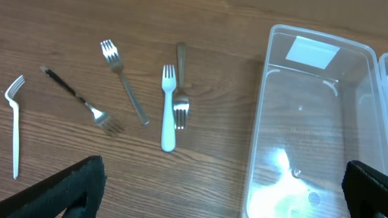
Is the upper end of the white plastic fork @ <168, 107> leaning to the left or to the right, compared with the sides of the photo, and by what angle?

0°

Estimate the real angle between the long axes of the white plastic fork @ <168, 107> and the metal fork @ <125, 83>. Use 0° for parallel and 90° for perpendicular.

27°

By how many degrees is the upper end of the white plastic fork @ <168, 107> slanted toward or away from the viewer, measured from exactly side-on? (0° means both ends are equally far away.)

29° away from the viewer

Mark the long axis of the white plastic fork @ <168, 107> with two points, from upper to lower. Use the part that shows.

<168, 64> and <168, 151>

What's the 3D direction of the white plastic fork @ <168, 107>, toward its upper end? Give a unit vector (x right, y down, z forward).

[-0.05, -0.89, 0.46]

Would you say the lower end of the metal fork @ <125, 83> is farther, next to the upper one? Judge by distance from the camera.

no

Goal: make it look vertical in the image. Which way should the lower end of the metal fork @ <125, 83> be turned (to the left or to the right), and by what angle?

turn it 27° to the left

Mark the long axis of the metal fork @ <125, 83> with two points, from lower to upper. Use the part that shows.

<146, 123> and <104, 40>

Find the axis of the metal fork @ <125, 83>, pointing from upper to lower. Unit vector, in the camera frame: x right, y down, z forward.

[0.49, 0.80, -0.35]

